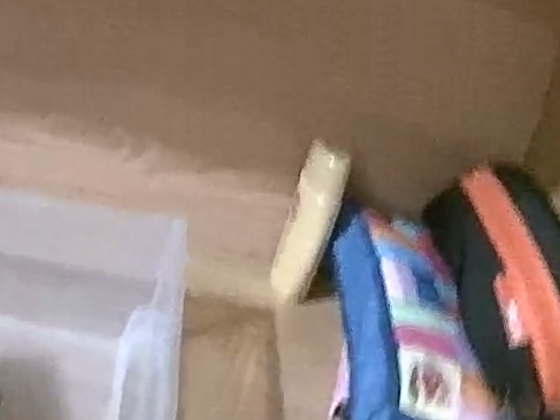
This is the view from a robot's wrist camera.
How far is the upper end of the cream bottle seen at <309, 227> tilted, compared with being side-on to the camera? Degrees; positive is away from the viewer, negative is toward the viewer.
-27
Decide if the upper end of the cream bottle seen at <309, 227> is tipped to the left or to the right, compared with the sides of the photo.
To the right.
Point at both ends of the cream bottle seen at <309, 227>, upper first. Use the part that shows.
<334, 145> and <281, 308>
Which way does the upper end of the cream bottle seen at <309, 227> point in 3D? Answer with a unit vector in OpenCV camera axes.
[0.28, -0.85, -0.45]
